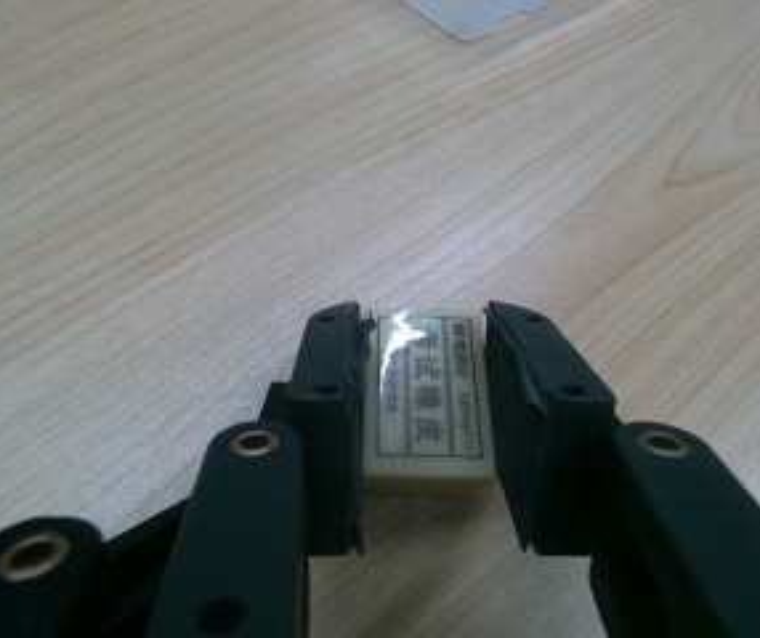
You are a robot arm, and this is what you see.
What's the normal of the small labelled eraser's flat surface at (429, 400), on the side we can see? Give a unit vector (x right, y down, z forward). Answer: (0.05, -0.58, -0.81)
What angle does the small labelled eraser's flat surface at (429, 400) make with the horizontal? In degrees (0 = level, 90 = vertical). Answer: 4 degrees.
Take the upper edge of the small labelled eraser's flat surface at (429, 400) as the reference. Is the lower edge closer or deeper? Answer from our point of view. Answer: Closer.
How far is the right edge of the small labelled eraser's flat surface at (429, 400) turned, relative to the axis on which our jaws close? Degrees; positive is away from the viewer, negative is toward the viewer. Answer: 2
